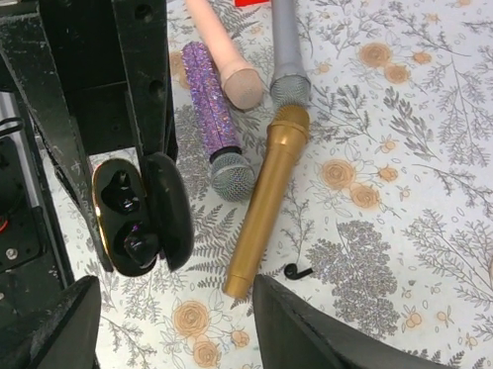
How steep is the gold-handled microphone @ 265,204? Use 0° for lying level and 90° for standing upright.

4°.

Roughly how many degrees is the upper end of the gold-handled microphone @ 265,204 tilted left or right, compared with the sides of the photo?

Right by 19°.

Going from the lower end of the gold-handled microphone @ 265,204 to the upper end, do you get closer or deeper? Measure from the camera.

Deeper.

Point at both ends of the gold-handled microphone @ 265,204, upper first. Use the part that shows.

298,105 and 233,297

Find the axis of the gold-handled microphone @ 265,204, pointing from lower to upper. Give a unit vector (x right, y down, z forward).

x=0.30, y=-0.88, z=0.37

